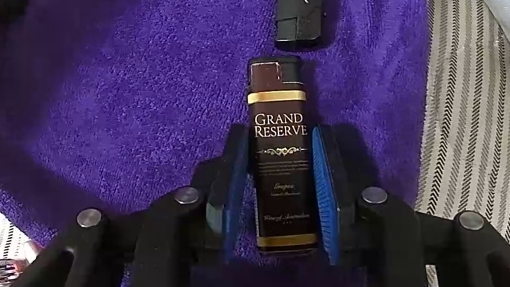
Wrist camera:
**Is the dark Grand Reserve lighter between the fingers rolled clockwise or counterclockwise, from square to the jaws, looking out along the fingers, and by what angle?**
7 deg counterclockwise

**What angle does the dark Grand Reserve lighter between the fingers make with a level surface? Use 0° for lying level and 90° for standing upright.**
1 deg

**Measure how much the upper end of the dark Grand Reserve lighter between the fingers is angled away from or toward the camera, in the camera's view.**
7 deg away

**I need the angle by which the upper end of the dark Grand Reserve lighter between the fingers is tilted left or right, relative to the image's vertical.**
6 deg left

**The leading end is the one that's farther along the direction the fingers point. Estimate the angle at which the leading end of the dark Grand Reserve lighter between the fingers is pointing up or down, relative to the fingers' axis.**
50 deg up

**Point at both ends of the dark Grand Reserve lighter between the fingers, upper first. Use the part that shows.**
<272, 57> and <291, 252>

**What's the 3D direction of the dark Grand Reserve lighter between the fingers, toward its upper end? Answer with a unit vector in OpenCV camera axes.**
x=-0.07, y=-0.99, z=0.15

